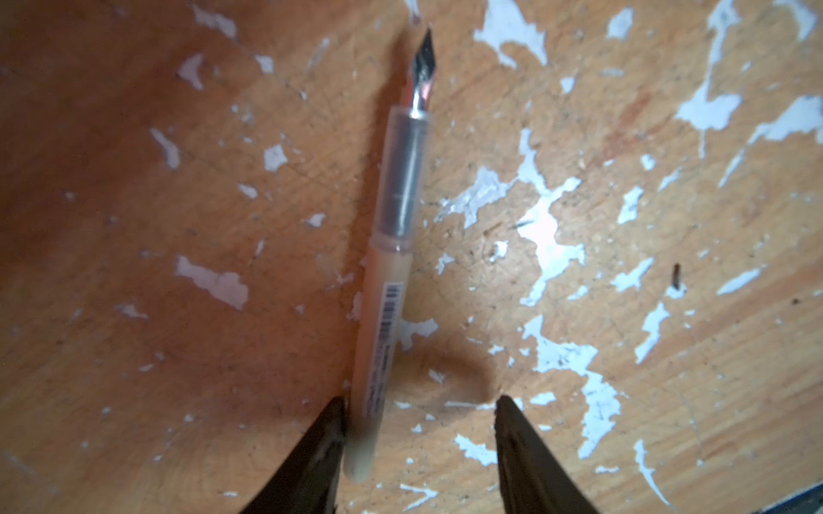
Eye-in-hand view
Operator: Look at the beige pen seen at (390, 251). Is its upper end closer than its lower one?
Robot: Yes.
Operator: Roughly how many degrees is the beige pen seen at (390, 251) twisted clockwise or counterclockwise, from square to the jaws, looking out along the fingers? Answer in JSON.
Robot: {"direction": "CW", "degrees": 11}
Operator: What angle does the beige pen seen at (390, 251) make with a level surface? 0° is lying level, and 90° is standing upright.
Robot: 2°.
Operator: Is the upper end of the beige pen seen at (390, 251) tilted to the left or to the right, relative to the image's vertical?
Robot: Right.
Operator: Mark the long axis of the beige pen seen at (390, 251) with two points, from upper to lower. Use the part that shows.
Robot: (427, 30) and (353, 481)
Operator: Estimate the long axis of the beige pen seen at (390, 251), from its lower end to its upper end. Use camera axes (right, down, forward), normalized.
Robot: x=0.18, y=-0.93, z=-0.32
